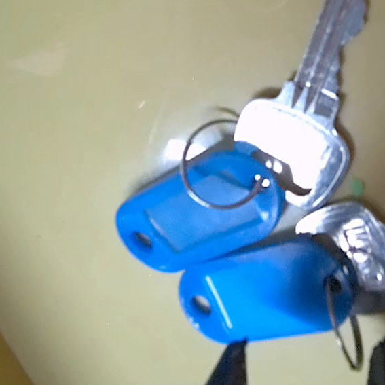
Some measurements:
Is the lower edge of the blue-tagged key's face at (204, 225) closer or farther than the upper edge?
farther
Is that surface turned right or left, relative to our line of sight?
left
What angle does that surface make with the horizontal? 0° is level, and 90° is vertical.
3 degrees
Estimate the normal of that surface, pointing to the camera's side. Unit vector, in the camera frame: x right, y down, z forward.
[-0.48, 0.49, -0.73]
